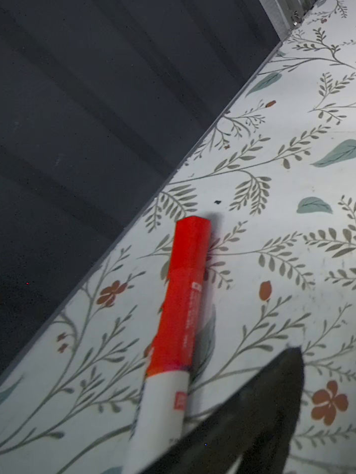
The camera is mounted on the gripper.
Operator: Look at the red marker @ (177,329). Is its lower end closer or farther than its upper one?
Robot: Closer
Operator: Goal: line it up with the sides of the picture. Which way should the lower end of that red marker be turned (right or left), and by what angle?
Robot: Turn it 10 degrees right
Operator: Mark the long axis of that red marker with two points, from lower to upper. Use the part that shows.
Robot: (152,469) and (197,216)
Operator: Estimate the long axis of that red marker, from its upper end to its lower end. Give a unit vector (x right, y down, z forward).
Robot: (-0.10, 0.79, -0.60)
